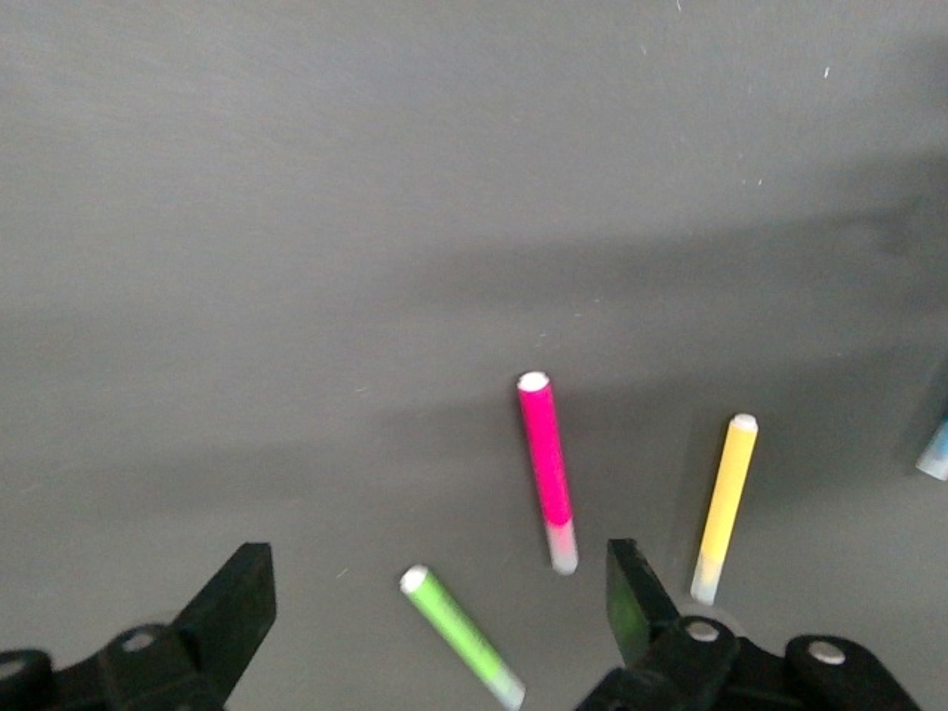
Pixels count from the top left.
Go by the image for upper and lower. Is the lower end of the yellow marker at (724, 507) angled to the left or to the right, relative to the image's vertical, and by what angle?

To the left by 14 degrees.

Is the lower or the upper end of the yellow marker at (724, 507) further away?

The lower end.

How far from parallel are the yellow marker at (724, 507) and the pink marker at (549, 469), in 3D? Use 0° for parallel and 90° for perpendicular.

13 degrees.

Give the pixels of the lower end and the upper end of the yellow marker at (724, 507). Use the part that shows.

(700, 602) and (746, 414)

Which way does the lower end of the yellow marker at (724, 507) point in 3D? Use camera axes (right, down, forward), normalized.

(-0.02, 0.92, 0.39)

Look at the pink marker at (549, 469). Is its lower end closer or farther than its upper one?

Farther.

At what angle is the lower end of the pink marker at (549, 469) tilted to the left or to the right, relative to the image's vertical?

To the right by 10 degrees.

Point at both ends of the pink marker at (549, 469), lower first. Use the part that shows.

(568, 574) and (531, 372)

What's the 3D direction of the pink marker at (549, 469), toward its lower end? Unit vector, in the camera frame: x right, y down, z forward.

(0.20, 0.91, 0.36)

